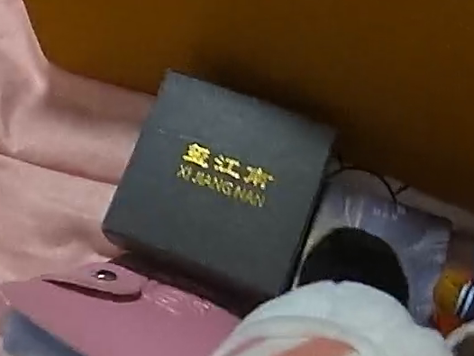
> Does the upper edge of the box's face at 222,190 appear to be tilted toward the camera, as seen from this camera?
No.
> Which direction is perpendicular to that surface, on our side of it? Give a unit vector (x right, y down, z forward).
x=0.01, y=-0.37, z=-0.93
